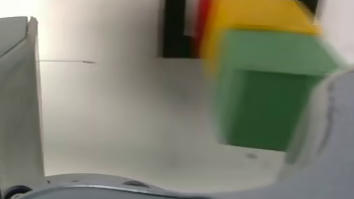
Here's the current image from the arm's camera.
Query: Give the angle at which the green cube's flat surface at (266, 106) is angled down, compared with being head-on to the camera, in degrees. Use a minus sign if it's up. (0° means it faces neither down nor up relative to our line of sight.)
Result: 34
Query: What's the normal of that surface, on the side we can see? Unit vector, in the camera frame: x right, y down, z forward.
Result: (0.02, 0.54, -0.84)
